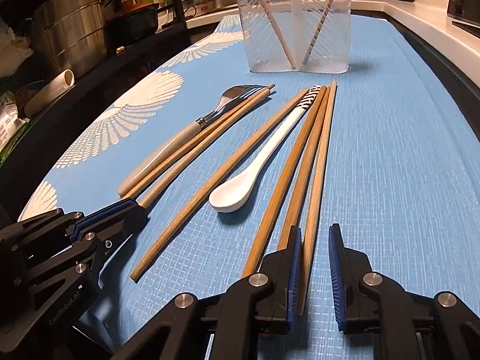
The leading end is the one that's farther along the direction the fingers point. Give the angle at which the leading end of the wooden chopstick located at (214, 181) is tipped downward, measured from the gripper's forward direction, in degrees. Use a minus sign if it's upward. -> -32
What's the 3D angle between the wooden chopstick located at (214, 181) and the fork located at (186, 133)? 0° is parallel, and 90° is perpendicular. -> 5°.
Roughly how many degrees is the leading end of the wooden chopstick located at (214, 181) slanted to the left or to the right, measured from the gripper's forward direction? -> 29° to the right.
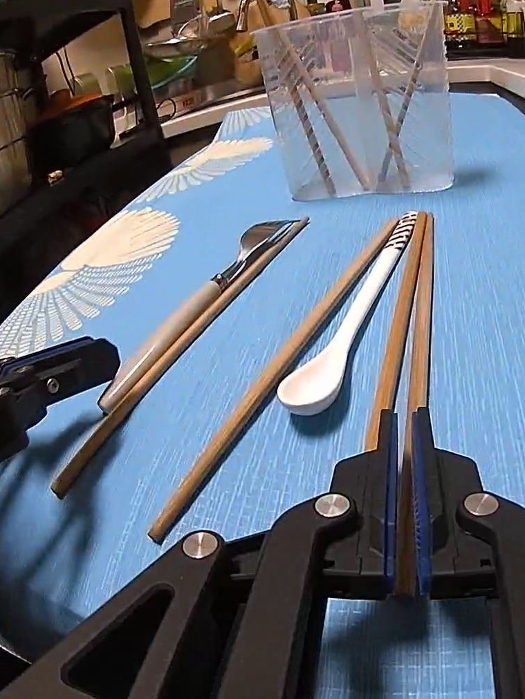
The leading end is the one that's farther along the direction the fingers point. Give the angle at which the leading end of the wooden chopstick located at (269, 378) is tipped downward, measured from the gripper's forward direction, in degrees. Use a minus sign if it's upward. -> -25
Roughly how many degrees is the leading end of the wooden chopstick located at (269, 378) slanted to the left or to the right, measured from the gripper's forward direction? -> 22° to the right.
